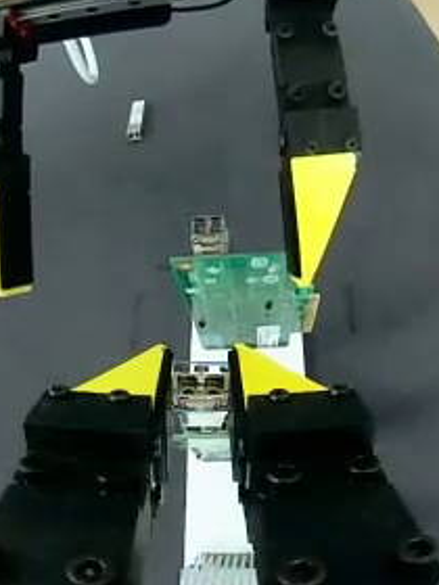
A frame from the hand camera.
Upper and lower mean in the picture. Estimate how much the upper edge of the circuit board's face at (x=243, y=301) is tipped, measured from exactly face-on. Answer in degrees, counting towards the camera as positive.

64

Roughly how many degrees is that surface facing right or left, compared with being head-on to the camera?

3 degrees right

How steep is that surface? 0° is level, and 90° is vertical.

88 degrees

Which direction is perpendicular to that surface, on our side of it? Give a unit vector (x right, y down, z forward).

(-0.01, 0.89, -0.46)

